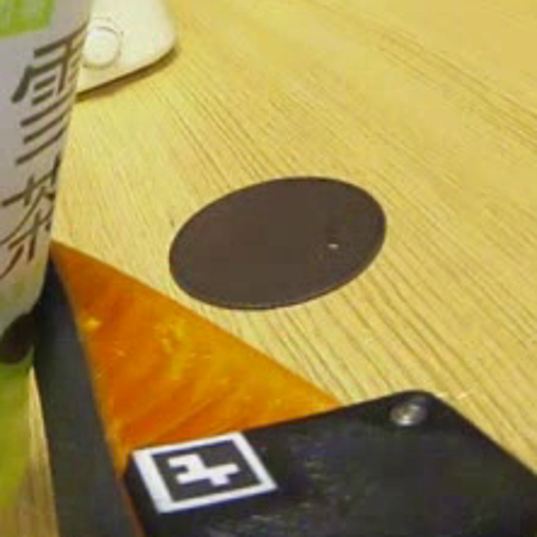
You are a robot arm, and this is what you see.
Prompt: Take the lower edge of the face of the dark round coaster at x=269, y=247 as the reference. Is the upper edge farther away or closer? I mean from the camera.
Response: Farther away

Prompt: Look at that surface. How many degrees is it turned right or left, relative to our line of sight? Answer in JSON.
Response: {"direction": "left", "degrees": 10}

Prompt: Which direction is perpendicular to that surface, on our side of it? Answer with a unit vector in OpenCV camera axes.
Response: [-0.11, -0.69, -0.71]

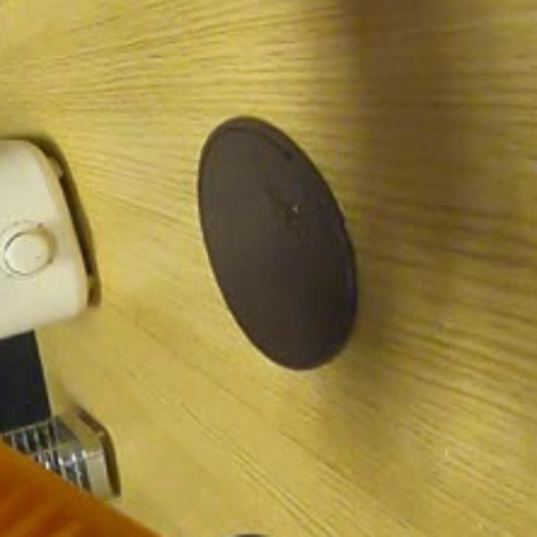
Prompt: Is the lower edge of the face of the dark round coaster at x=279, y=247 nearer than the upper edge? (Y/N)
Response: N

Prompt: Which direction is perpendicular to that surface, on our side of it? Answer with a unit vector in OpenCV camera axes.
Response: [-0.82, 0.31, -0.48]

